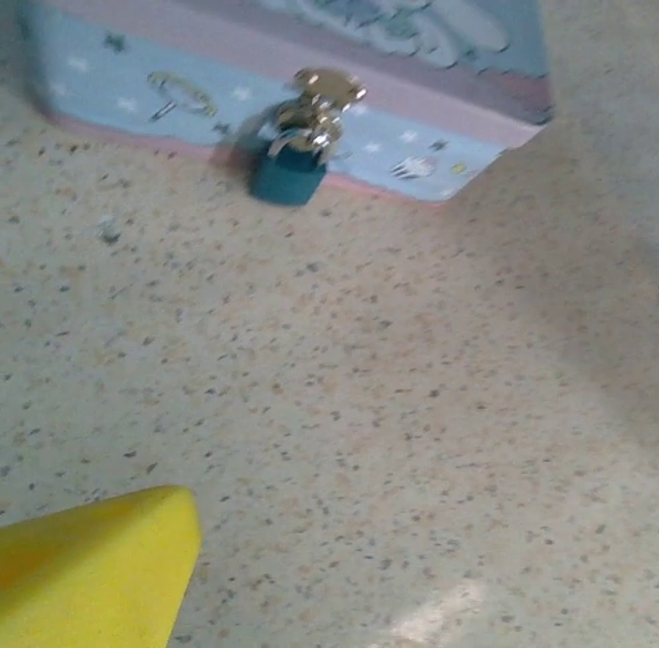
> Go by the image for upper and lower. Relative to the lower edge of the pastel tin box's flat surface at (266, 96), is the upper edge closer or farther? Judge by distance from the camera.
closer
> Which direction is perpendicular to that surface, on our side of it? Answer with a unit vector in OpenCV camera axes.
x=0.00, y=0.97, z=-0.23
